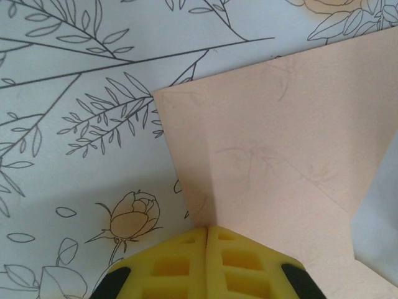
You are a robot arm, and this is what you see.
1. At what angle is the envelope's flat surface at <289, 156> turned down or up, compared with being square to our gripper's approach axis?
13 degrees up.
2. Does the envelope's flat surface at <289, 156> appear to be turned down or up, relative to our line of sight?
Down.
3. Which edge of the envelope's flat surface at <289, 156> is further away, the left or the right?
The right edge.
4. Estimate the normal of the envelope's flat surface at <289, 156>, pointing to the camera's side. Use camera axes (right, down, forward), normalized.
x=0.23, y=0.21, z=-0.95
